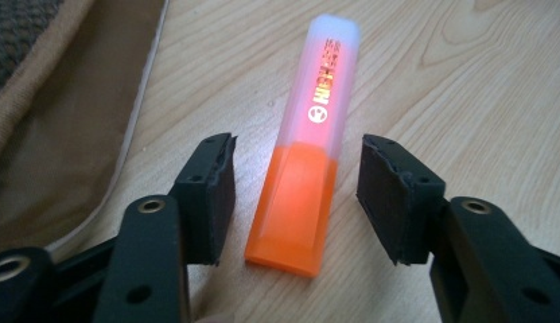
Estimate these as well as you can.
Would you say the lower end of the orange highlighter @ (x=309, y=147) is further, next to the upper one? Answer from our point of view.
No.

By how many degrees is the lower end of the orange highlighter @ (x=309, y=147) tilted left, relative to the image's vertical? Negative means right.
13

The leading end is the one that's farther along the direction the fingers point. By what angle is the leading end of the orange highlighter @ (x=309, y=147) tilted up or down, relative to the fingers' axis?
Up by 43°.

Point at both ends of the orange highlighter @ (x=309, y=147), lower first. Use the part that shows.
(x=279, y=269) and (x=339, y=17)

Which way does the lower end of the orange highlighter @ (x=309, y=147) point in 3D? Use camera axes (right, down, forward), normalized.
(-0.24, 0.84, -0.48)

